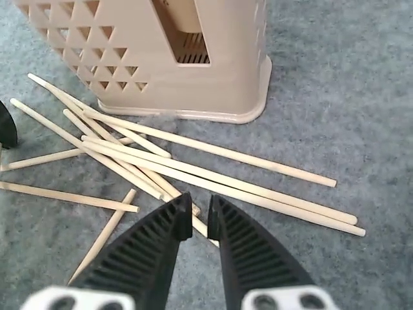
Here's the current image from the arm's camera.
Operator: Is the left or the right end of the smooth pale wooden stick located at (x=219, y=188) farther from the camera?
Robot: Left.
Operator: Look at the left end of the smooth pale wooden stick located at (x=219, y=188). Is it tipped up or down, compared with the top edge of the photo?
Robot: Up.
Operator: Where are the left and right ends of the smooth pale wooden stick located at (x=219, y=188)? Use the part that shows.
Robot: (x=82, y=144) and (x=364, y=235)
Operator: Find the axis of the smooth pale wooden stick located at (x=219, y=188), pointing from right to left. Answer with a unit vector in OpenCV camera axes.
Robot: x=-0.91, y=-0.26, z=0.33
